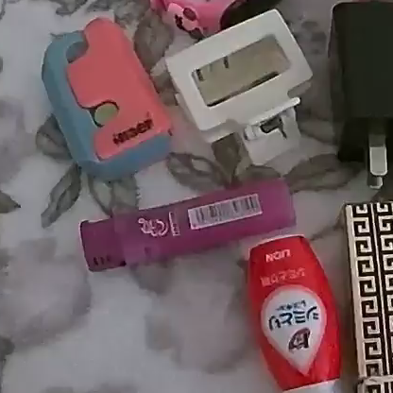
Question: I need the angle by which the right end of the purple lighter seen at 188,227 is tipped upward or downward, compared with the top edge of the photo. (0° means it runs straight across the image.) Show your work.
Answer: Ends: right 292,200; left 83,251
Result: 14 degrees up

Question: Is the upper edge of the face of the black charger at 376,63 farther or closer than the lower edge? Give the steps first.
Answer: Normal (right, down, forward): [-0.11, -0.29, -0.95]
Result: farther

